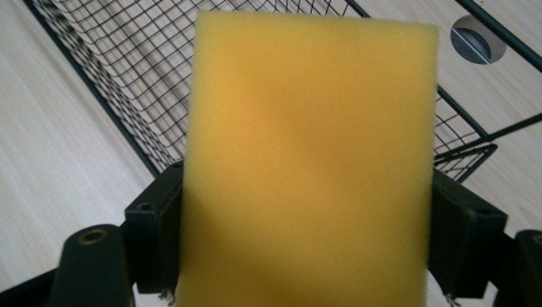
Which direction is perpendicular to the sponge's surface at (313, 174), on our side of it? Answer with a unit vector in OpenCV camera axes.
[0.01, 0.06, -1.00]

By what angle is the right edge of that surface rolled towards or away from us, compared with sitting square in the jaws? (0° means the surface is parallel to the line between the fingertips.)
0°

